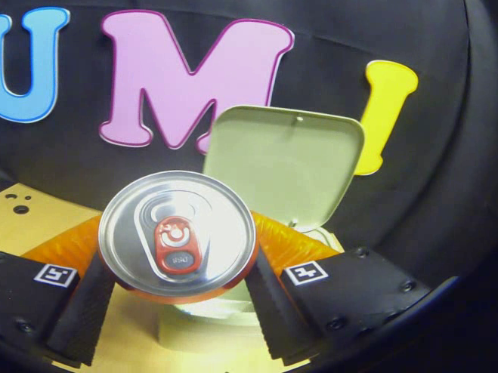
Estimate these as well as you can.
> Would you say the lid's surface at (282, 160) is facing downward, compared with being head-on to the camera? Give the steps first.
Normal (right, down, forward): x=0.03, y=0.52, z=-0.85
Result: Yes
